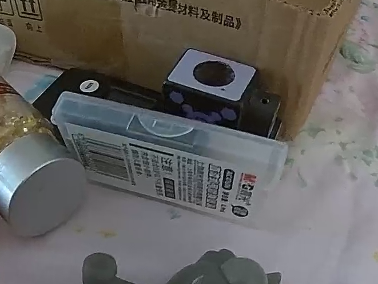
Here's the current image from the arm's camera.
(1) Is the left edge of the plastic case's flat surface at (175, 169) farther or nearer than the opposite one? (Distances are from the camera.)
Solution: Farther
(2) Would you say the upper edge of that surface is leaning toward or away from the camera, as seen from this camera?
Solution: Toward
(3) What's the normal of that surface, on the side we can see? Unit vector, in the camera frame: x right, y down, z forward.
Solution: [-0.29, 0.78, -0.56]
